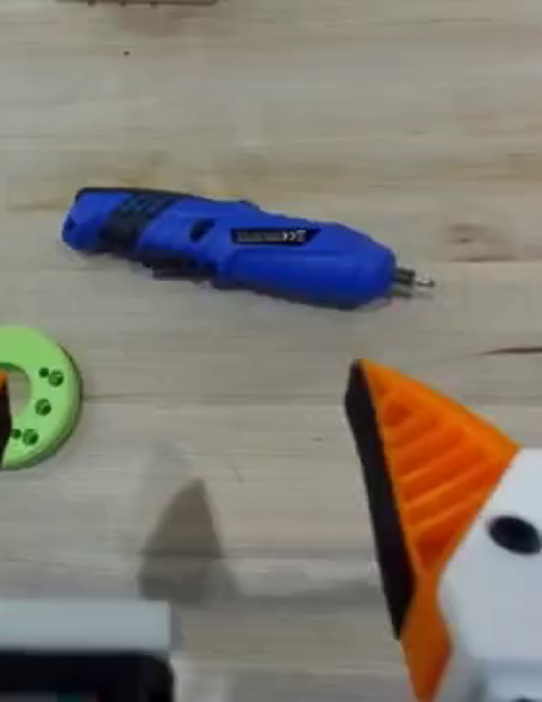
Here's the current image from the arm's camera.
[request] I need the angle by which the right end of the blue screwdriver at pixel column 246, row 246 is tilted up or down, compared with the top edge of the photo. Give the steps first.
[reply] Ends: right column 433, row 286; left column 67, row 207
Result: 12° down.
